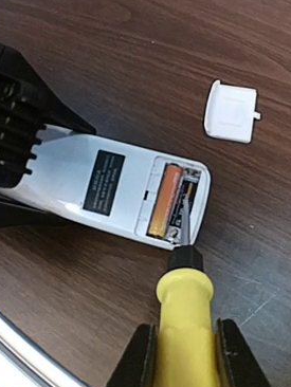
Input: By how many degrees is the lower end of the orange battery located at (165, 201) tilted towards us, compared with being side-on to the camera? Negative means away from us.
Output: 3
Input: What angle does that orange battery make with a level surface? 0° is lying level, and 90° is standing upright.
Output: 17°
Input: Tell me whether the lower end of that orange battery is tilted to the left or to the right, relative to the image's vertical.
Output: Left
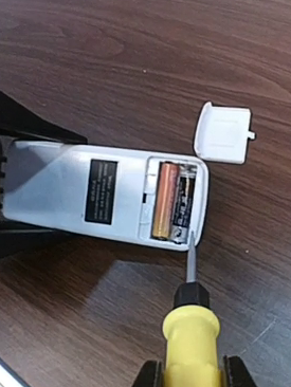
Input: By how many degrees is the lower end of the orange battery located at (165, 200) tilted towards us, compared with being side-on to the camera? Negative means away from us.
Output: -1
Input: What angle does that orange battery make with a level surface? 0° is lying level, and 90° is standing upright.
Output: 29°
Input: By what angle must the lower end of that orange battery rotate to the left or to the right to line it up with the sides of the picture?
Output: Turn it right by 7°
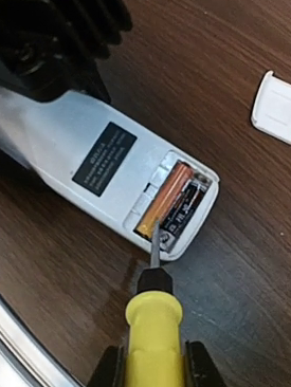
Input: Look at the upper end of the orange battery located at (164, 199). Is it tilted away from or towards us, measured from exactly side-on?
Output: Away
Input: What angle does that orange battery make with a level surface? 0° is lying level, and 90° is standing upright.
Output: 8°
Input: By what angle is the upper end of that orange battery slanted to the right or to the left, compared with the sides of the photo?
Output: Right by 34°
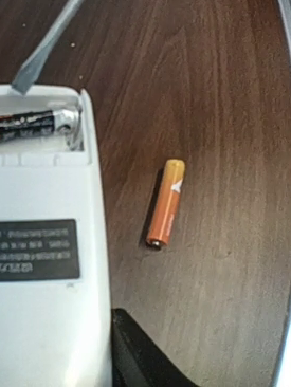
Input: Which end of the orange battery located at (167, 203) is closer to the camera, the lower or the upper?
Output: Lower
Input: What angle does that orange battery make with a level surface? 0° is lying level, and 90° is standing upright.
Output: 0°
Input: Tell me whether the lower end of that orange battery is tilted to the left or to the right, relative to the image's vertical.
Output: Left
